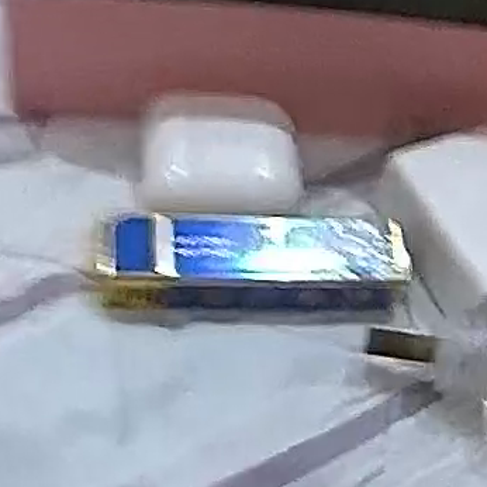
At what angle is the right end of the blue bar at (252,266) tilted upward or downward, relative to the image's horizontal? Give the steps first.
Ends: right (410,267); left (93,262)
Result: 1 degree down

